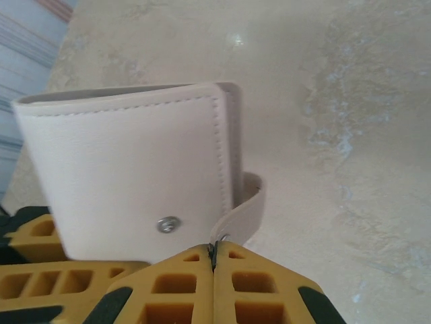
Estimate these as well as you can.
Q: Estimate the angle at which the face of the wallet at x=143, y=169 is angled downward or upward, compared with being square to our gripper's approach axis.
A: Down by 2 degrees
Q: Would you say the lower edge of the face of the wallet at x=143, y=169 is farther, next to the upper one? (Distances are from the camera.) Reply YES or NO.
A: YES
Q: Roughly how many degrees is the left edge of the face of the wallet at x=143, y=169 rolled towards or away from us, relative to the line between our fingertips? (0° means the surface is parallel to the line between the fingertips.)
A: Towards by 4 degrees
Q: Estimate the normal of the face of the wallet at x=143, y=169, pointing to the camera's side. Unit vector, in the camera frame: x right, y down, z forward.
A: [0.06, 0.48, -0.87]
